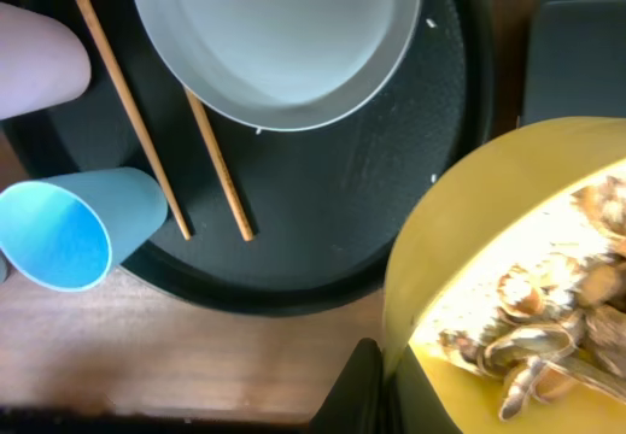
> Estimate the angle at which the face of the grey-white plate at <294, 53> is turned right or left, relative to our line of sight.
Left by 17 degrees.
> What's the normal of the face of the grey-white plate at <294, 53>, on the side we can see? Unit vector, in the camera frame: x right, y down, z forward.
x=-0.26, y=0.34, z=-0.91
